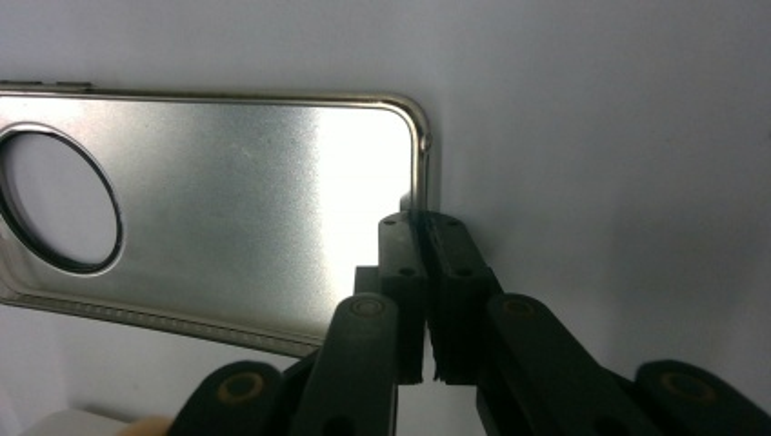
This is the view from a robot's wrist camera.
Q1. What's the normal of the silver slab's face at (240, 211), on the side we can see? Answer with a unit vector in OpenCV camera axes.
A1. [-0.27, 0.34, -0.90]

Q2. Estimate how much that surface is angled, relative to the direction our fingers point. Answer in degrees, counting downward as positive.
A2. 2

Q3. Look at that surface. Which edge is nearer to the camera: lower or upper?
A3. the upper edge

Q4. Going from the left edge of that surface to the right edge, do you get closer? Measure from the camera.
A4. yes

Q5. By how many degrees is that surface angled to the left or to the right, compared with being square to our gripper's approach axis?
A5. 15 degrees to the left

